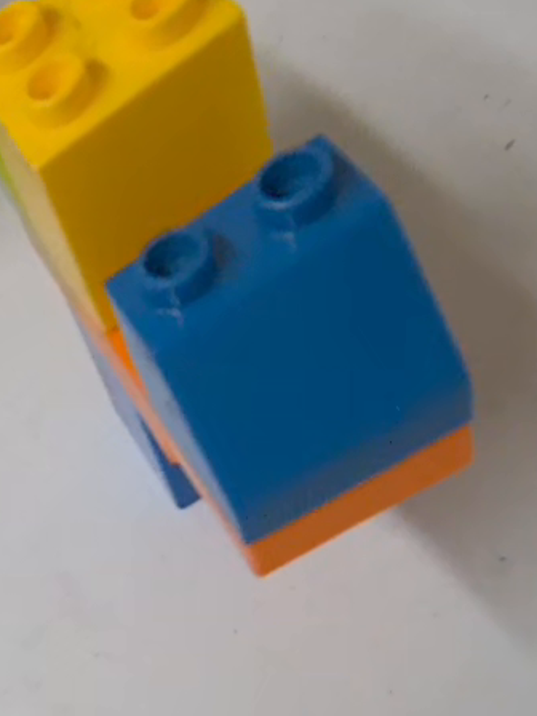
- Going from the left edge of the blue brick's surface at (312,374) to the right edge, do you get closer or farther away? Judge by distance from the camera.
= farther away
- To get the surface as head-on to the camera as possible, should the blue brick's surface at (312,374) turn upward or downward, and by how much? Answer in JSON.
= {"turn": "up", "degrees": 3}
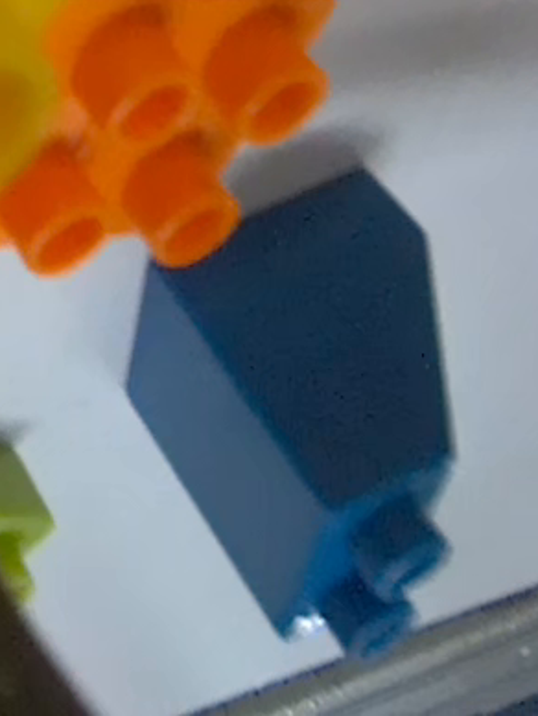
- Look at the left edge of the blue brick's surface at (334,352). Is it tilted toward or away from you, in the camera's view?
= toward
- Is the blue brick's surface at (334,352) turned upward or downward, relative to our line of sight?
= up
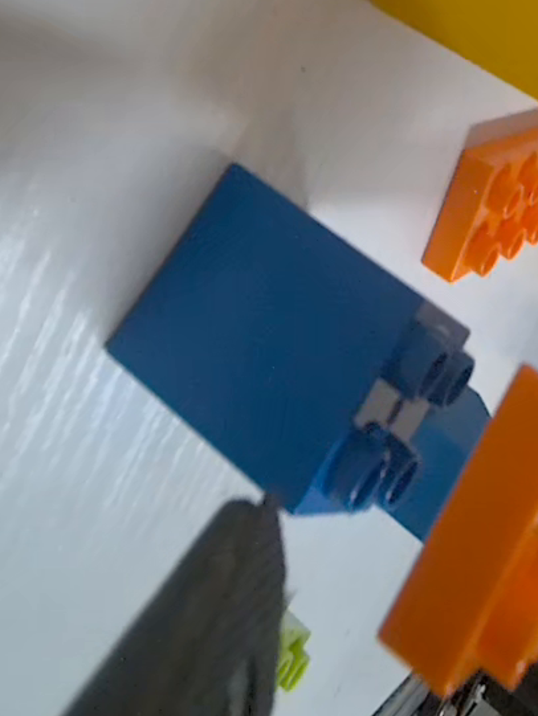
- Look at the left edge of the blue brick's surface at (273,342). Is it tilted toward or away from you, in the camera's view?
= away
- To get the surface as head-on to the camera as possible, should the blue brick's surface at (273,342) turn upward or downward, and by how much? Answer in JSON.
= {"turn": "down", "degrees": 7}
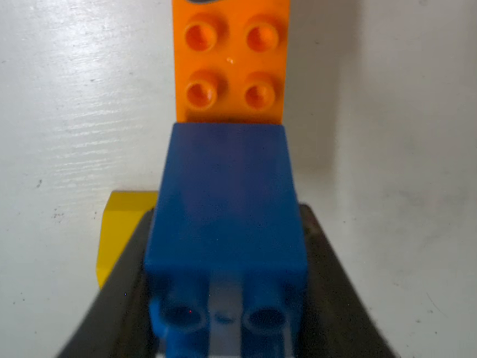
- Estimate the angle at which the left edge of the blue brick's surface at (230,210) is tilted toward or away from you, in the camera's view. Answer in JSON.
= {"direction": "toward", "degrees": 2}
